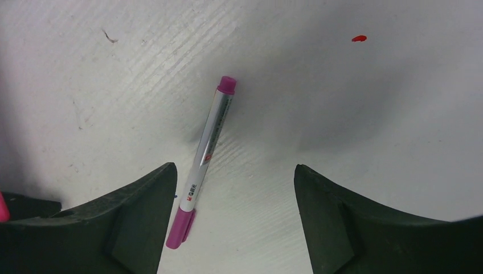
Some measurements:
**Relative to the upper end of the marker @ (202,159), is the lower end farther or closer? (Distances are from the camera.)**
Farther

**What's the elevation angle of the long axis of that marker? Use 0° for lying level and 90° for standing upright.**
1 deg

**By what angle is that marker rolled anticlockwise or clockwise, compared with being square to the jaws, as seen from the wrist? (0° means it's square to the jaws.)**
20 deg clockwise

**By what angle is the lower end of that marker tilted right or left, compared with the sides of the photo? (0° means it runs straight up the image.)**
18 deg left

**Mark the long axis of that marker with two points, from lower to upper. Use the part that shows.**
(173,249) and (228,76)

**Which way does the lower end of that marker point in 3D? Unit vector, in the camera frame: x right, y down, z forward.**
(-0.33, 0.83, 0.44)

